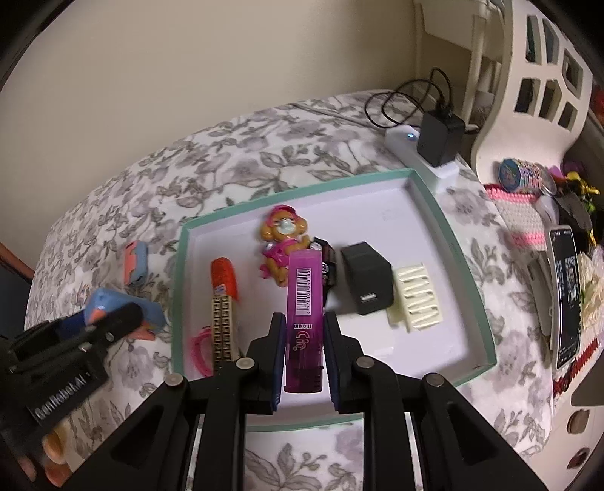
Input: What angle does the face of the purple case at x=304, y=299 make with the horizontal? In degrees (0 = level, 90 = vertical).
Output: 5°
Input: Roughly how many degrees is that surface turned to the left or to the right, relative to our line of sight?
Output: to the left by 5°
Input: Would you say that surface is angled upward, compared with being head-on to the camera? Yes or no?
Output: yes
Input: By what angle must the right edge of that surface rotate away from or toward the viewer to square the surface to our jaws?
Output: turn it away from the viewer by 6°
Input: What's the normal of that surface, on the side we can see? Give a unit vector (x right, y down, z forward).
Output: x=-0.09, y=-0.46, z=-0.88
